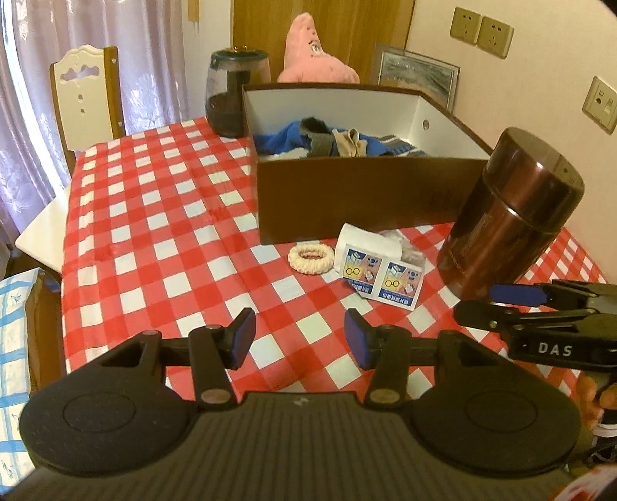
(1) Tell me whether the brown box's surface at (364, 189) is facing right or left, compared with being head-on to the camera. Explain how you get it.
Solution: Normal (right, down, forward): x=0.23, y=0.77, z=-0.60
Result: right
